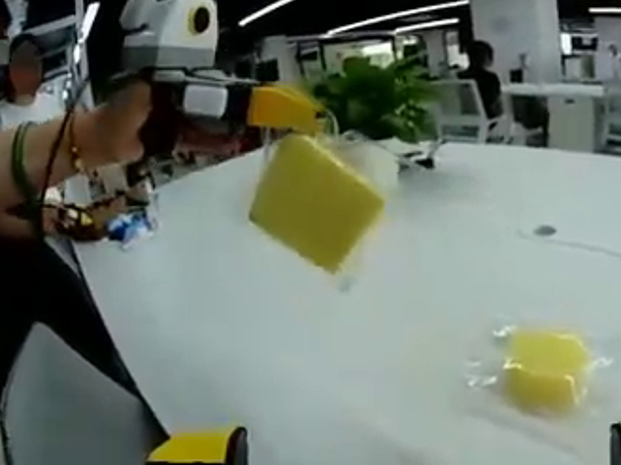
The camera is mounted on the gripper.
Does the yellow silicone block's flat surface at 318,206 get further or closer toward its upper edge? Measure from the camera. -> Closer
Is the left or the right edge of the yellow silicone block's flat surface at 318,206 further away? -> Left
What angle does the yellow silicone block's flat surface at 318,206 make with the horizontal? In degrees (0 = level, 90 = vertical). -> 77°
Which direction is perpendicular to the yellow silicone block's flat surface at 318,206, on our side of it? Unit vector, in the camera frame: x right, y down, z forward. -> (-0.37, 0.20, -0.91)
